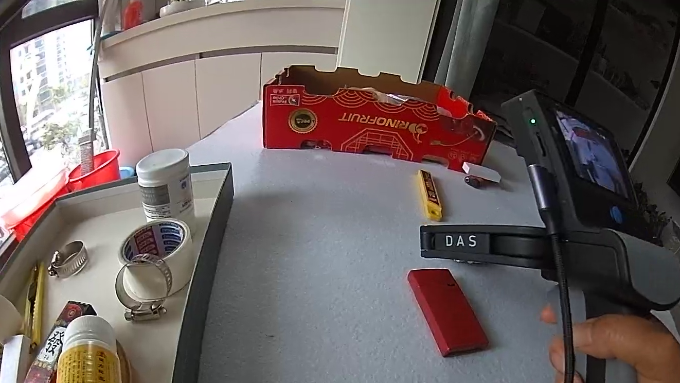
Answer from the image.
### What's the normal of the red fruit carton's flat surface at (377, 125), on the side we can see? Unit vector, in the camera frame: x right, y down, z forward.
x=0.02, y=0.51, z=-0.86

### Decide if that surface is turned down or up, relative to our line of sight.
down

